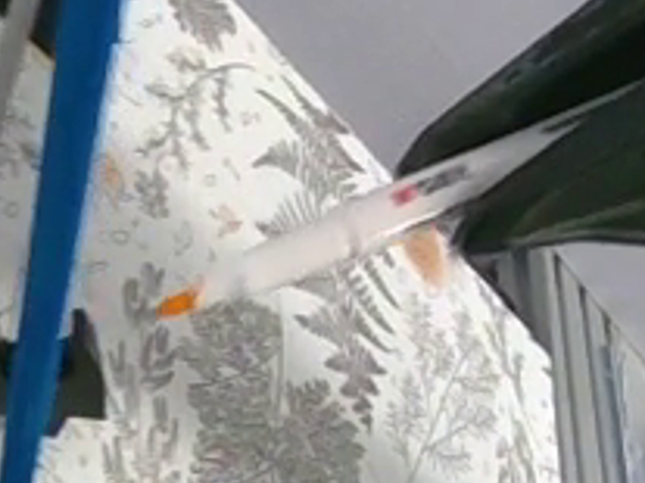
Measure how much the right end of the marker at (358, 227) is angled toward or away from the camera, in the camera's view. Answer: Away by 23°.
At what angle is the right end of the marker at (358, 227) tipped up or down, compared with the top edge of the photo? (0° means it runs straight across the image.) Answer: Up by 25°.
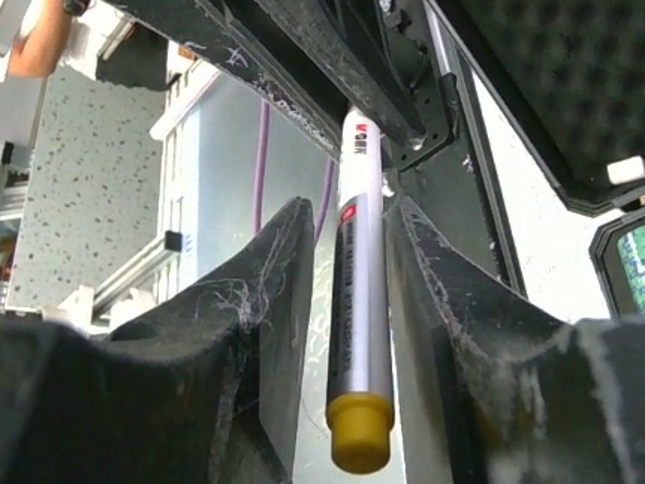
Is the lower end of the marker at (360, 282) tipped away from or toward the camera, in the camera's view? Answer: Toward.
